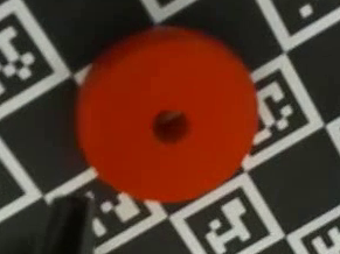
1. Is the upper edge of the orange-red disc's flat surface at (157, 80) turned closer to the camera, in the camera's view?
Yes.
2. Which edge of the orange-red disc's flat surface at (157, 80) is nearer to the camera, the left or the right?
Left.
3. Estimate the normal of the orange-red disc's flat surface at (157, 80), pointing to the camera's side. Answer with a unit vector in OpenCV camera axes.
[0.18, 0.39, -0.90]
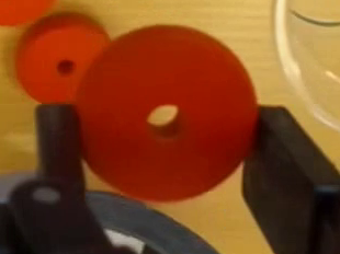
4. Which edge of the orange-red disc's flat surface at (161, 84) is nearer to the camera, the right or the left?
Left.
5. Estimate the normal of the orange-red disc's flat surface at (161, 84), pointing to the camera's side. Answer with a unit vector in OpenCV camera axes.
[0.25, 0.14, -0.96]
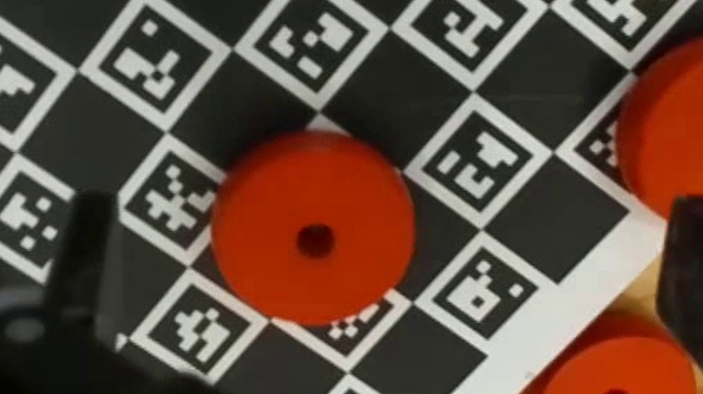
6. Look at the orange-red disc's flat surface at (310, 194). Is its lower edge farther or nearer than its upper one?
Farther.
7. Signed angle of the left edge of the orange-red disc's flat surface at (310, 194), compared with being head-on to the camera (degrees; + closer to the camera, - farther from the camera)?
7
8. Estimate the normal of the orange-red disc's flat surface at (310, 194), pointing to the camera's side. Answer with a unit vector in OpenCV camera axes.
[0.14, 0.42, -0.90]
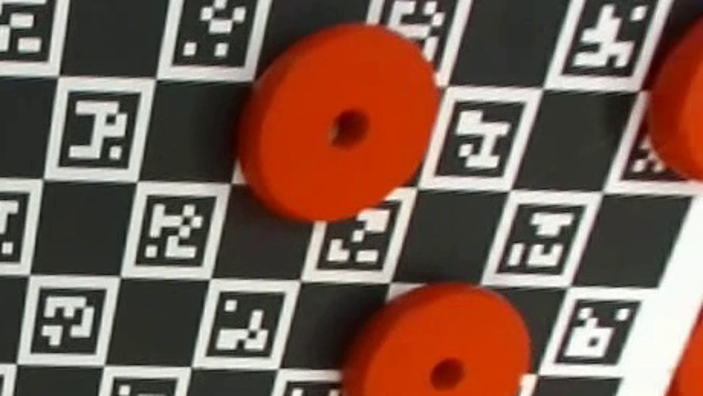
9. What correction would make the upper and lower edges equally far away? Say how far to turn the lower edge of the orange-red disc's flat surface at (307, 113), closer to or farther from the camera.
Turn it 6 degrees closer to the camera.
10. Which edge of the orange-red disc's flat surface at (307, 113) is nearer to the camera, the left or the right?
Left.
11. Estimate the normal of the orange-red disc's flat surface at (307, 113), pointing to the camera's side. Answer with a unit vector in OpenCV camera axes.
[0.48, 0.16, -0.86]
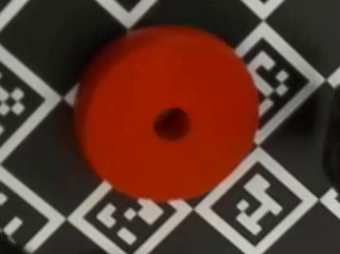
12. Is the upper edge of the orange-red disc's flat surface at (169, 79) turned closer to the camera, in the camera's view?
Yes.
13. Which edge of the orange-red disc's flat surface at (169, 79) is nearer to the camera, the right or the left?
Left.
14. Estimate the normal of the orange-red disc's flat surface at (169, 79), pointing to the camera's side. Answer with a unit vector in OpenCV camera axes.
[0.29, 0.37, -0.88]
